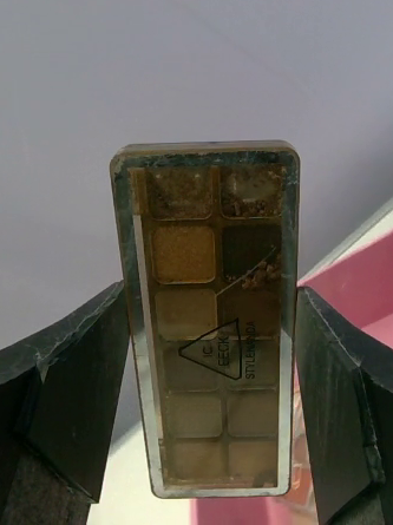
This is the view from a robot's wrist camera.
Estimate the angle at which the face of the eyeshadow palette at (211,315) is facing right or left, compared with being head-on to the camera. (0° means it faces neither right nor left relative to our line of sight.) 1° left
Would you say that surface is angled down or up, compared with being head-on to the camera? down
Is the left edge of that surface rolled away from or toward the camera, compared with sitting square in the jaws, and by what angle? 1° toward
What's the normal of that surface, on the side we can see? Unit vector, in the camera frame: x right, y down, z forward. x=-0.05, y=0.38, z=-0.92
